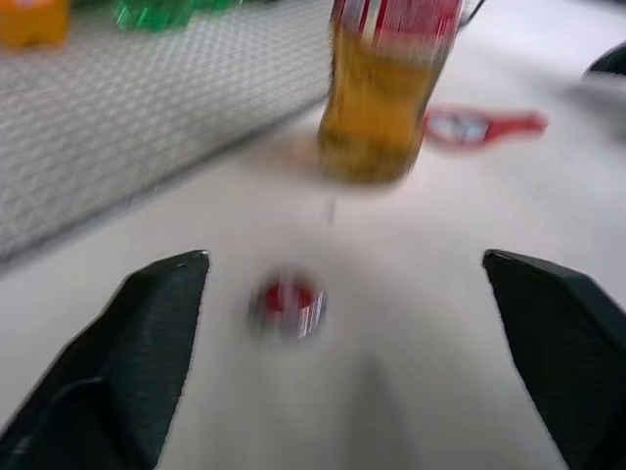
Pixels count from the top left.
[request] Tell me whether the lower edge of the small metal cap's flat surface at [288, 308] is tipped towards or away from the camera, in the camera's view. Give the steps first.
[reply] Normal (right, down, forward): x=0.12, y=-0.67, z=-0.73
Result: towards
